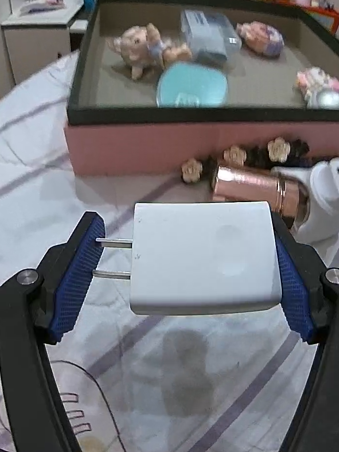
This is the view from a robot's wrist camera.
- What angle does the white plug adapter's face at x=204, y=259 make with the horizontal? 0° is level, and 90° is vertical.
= 6 deg.
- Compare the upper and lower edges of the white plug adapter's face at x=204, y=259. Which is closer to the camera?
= Lower.
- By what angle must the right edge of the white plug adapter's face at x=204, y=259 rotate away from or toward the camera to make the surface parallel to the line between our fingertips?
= Turn it toward the camera by 1 deg.
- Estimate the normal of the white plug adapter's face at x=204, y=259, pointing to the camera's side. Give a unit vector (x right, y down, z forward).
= [0.01, -0.41, -0.91]
